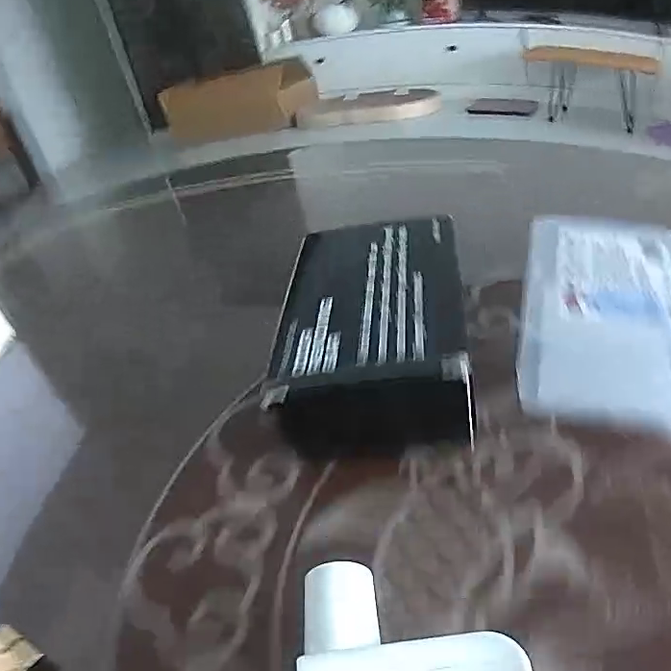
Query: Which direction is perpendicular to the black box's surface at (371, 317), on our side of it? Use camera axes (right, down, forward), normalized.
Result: x=-0.15, y=-0.80, z=-0.59
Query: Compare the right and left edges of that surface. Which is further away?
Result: left
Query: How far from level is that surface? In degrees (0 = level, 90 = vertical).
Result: 4°
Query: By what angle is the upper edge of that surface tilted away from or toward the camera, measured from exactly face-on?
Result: 55° away
